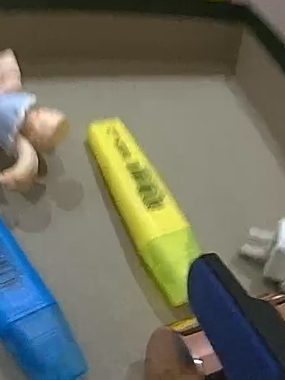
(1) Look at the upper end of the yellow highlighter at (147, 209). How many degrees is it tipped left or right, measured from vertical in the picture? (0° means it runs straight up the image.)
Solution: 25 deg left.
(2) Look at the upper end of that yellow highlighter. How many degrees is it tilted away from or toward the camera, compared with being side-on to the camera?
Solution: 26 deg away.
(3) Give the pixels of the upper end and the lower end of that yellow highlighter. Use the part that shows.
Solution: (102, 117) and (188, 301)
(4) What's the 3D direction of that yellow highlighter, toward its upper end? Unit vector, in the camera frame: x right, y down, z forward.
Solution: [-0.39, -0.80, 0.46]
